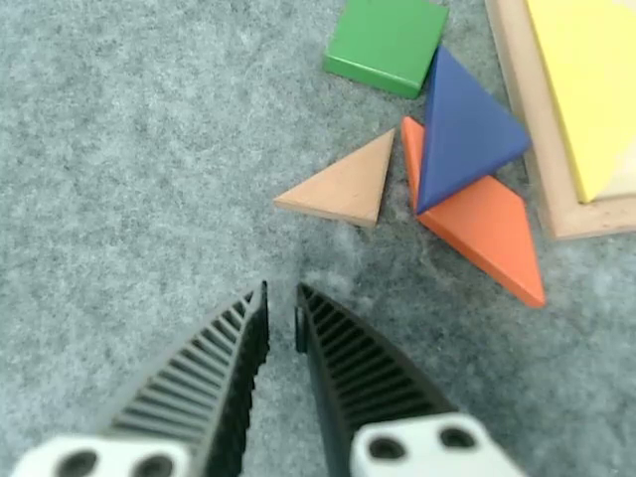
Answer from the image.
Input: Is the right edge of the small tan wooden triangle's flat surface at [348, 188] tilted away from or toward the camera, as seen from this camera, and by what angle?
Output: toward by 1 deg
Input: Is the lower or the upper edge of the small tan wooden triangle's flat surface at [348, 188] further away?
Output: upper
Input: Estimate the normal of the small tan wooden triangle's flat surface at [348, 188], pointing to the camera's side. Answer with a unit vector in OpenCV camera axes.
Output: [-0.08, -0.30, -0.95]
